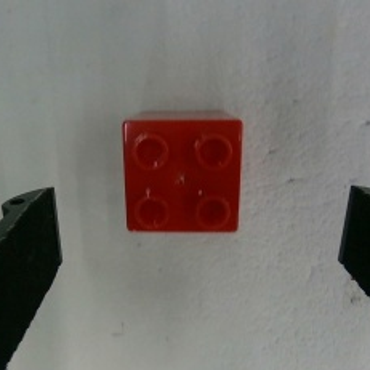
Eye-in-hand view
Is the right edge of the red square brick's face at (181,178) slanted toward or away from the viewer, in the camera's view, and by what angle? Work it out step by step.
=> Normal (right, down, forward): x=0.03, y=0.25, z=-0.97
Result: 1° away from the viewer.
